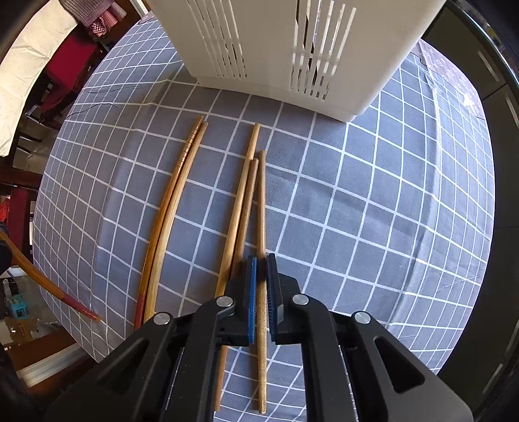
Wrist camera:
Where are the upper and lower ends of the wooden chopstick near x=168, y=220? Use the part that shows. x=205, y=121 and x=147, y=322
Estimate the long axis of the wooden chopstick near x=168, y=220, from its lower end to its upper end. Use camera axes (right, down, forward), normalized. (0.31, -0.95, 0.06)
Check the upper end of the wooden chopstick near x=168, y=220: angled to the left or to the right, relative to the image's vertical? right
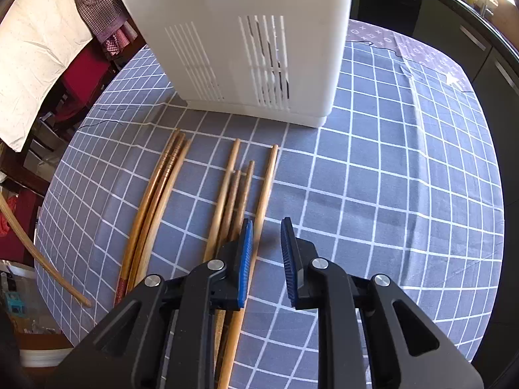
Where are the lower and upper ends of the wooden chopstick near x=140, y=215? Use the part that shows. x=118, y=306 and x=177, y=128
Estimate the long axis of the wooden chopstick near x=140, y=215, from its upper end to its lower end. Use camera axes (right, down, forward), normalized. (-0.25, 0.93, -0.28)
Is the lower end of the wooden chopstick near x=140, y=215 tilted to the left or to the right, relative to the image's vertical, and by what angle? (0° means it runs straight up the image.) left by 18 degrees
